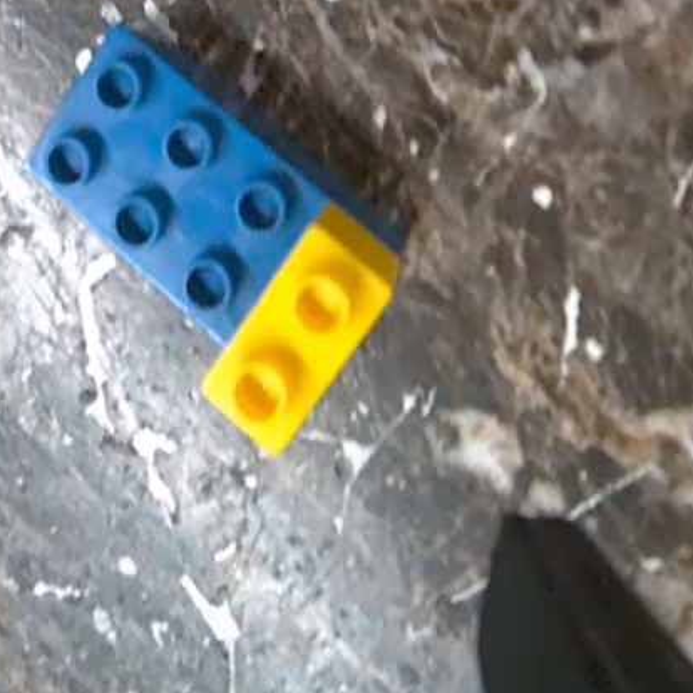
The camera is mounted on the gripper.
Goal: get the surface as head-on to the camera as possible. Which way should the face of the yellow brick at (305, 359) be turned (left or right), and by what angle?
turn it right by 7°
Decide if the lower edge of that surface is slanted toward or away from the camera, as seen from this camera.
away
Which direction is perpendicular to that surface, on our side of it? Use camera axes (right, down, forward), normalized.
(-0.09, 0.27, -0.96)
